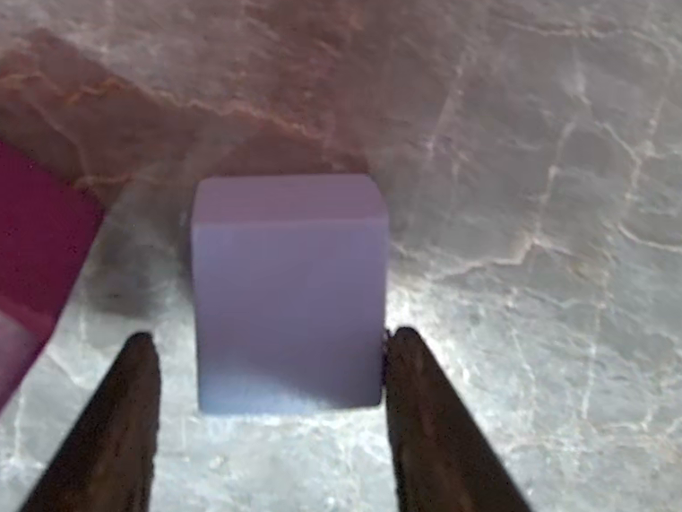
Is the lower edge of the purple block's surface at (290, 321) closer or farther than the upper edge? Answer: Farther
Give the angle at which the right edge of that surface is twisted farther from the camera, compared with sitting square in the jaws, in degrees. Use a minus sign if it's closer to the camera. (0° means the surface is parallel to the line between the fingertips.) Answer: 4
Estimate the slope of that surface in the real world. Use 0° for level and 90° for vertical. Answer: 3°
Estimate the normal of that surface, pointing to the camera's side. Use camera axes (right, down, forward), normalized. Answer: x=0.18, y=0.49, z=-0.85
